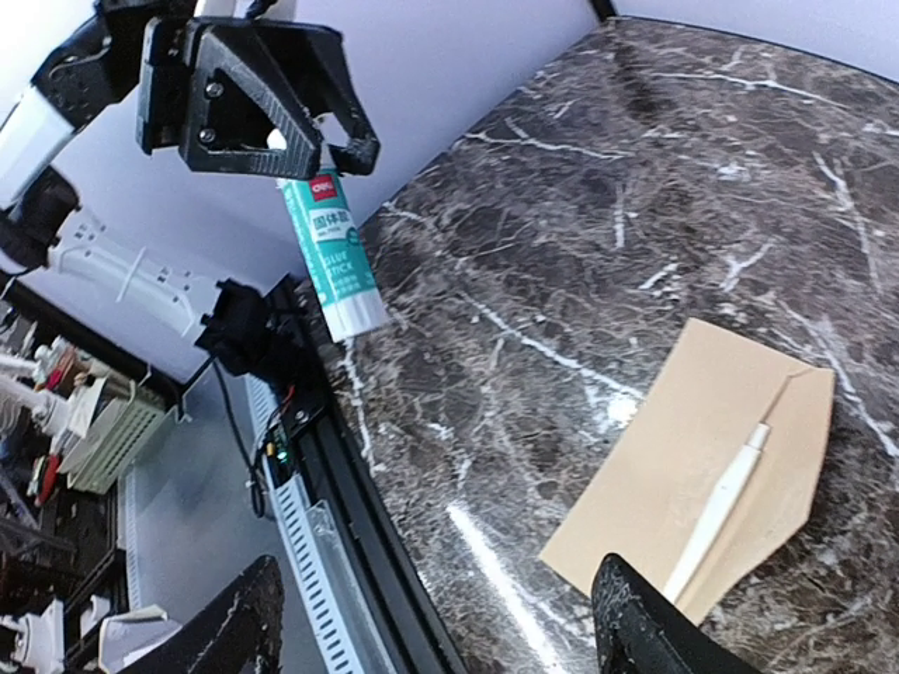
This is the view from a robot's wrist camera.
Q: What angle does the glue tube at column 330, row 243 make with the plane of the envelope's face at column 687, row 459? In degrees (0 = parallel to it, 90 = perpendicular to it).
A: 47 deg
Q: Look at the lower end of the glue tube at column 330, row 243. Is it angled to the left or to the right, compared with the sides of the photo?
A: To the right
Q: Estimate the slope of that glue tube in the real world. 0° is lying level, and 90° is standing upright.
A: 46 deg
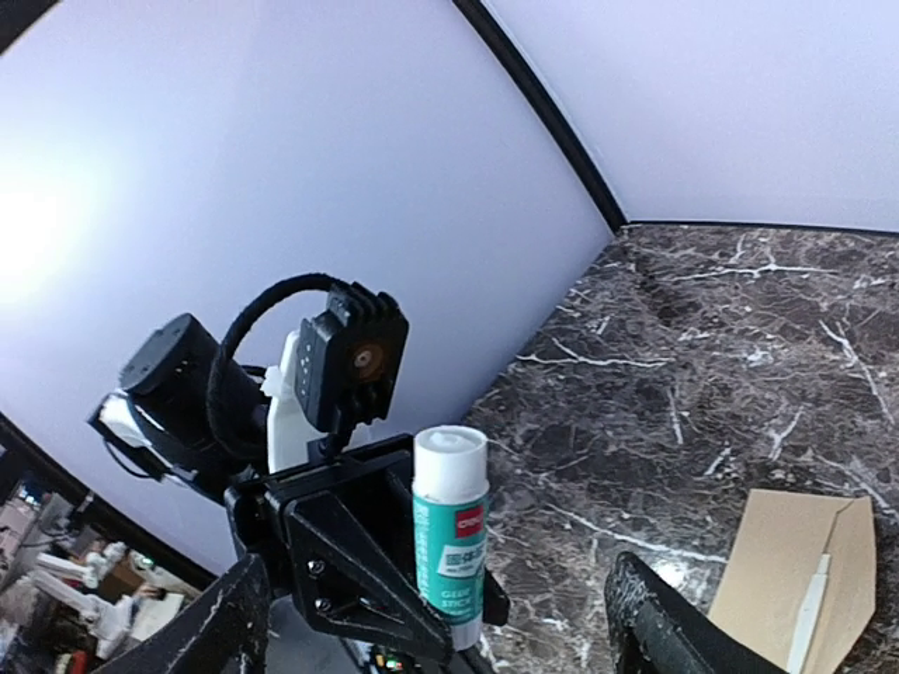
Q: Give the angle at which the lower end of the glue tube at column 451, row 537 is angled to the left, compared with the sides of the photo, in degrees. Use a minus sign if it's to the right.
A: -4
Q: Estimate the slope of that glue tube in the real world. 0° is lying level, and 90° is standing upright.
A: 52 deg
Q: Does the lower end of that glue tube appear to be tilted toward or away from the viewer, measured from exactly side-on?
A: Away from the viewer
